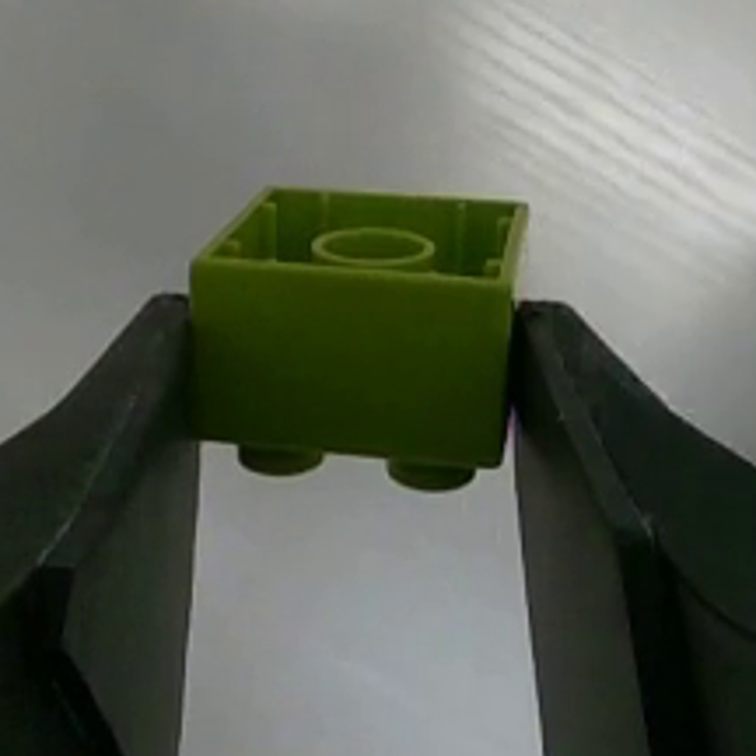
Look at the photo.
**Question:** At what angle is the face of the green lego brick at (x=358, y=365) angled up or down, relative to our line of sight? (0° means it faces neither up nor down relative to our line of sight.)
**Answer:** 24° down

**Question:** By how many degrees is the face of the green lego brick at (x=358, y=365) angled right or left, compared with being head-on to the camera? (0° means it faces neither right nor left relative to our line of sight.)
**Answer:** 7° left

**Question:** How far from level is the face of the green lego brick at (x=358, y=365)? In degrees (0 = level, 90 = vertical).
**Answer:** 11°

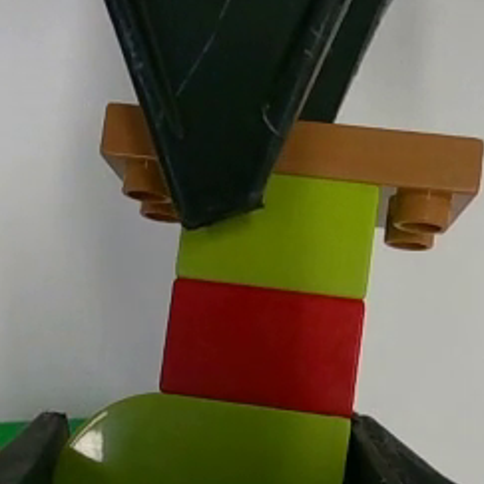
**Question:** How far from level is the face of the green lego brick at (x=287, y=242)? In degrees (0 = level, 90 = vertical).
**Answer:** 16°

